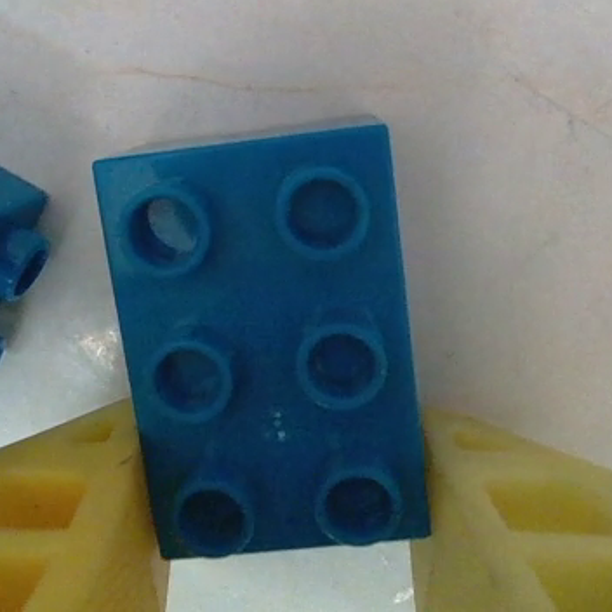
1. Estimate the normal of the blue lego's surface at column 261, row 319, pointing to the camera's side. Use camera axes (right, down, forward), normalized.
[-0.02, 0.27, -0.96]
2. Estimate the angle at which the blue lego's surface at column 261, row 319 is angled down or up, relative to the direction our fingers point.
20 deg up
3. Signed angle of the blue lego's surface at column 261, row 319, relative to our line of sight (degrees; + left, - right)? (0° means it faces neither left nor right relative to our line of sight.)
5
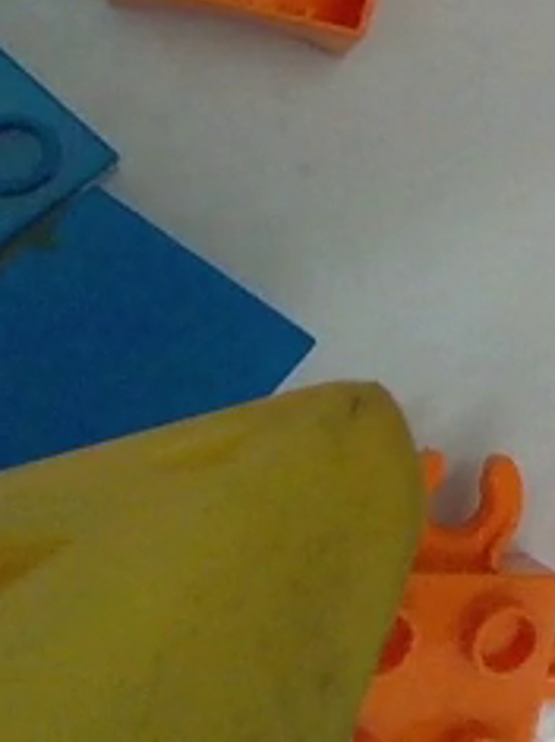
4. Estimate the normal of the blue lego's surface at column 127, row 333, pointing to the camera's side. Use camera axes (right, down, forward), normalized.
[0.10, 0.05, -0.99]
